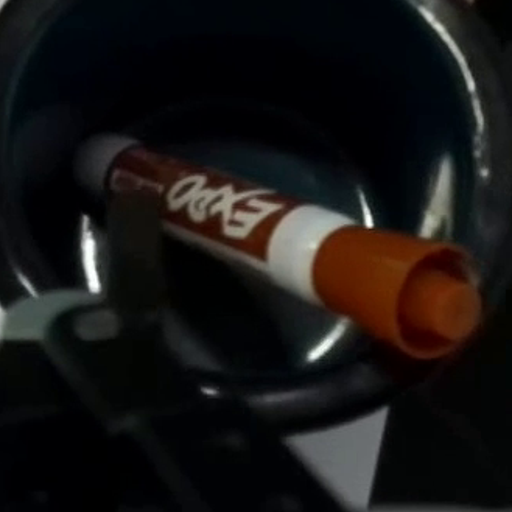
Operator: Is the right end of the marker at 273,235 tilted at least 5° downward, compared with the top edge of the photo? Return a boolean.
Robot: true
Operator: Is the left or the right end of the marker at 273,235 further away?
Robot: the left end
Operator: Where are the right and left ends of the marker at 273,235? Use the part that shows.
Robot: 476,332 and 81,144
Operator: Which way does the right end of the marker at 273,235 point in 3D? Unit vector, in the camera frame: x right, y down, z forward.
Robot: (0.59, 0.30, -0.75)
